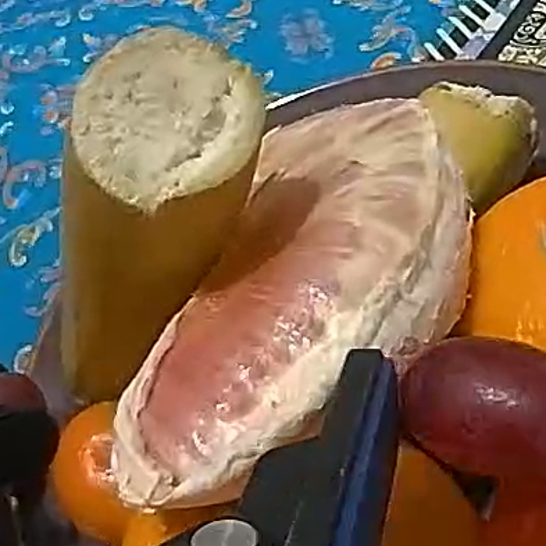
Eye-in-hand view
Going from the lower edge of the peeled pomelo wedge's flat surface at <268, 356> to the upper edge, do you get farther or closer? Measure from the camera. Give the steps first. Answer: Normal (right, down, forward): x=-0.30, y=-0.61, z=-0.73
Result: Farther.
